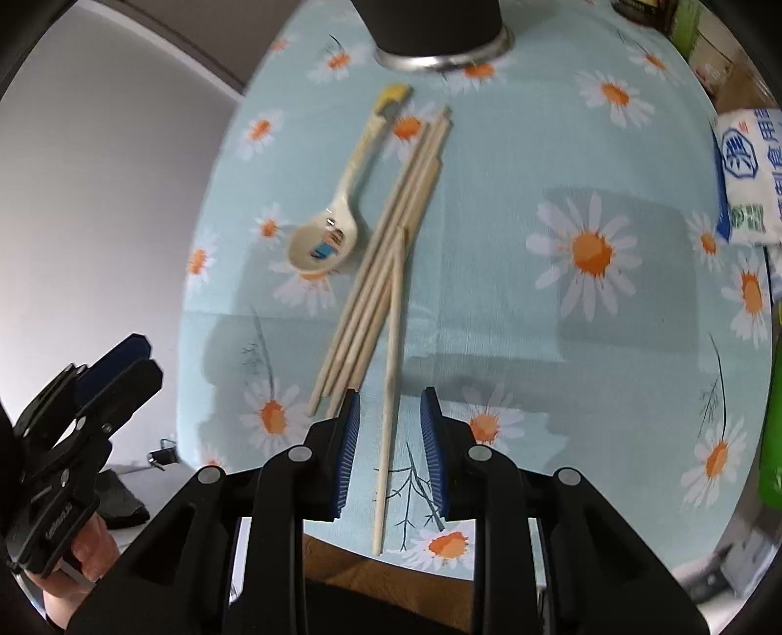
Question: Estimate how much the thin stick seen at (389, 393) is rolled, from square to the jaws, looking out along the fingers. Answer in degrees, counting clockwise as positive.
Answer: 4

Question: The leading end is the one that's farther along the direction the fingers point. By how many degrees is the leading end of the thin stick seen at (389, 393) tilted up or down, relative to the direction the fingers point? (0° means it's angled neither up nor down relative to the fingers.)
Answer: Up by 72°.

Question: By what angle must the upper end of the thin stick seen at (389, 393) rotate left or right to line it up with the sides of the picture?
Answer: Turn it left by 4°.

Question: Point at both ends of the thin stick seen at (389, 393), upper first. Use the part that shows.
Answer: (401, 227) and (376, 555)

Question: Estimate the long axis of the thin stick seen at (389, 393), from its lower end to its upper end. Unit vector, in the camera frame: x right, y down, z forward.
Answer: x=0.07, y=-0.99, z=0.07

